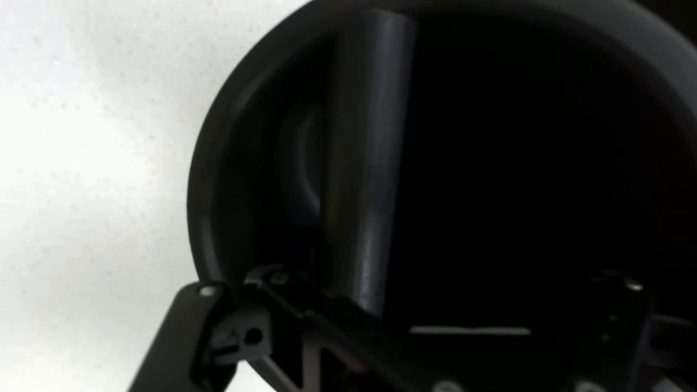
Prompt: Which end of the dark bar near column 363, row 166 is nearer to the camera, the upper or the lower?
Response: the upper end

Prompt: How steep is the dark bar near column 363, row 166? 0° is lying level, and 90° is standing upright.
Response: 3°

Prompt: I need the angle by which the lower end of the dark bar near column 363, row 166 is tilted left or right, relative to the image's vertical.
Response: left by 7°

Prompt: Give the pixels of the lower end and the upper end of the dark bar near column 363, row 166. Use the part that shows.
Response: column 346, row 312 and column 381, row 11

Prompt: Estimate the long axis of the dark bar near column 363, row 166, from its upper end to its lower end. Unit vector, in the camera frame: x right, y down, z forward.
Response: x=-0.10, y=0.95, z=0.29

